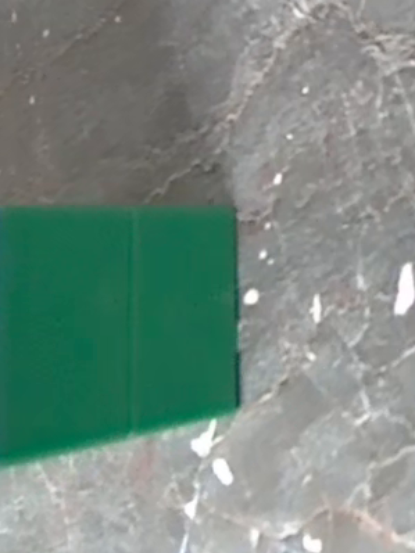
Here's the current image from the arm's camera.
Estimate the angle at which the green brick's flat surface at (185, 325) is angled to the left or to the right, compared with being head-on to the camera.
right by 27 degrees

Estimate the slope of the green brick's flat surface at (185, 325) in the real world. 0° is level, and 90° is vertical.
78 degrees

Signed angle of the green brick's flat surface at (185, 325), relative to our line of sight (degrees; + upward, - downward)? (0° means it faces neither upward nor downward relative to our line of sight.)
-3

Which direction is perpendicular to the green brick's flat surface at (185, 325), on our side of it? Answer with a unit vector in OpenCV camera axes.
(0.47, 0.02, -0.88)

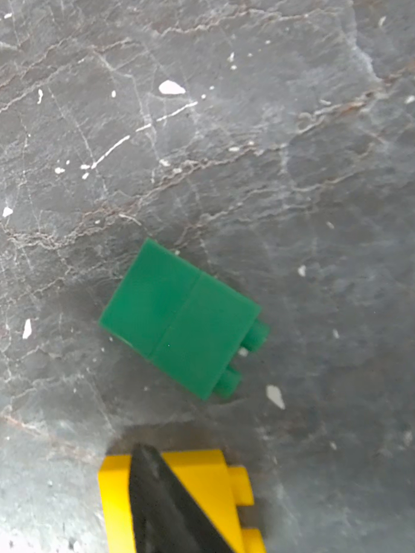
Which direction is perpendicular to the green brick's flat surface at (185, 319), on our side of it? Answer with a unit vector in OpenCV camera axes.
(0.06, -0.06, -1.00)

